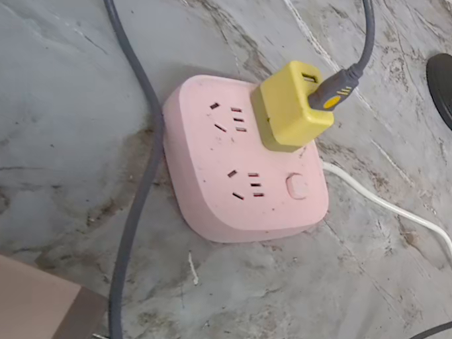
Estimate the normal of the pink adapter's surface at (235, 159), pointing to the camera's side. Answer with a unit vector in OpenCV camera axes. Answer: (0.50, -0.39, -0.78)
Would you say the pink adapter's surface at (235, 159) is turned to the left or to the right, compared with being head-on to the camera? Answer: To the right
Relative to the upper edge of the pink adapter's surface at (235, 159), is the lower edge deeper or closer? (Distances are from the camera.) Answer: Closer
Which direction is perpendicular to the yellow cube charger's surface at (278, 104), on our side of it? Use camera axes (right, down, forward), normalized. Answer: (-0.84, 0.00, -0.55)
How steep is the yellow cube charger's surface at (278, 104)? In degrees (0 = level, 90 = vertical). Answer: 89 deg
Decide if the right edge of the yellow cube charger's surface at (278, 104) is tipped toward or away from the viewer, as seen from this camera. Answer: Toward the viewer
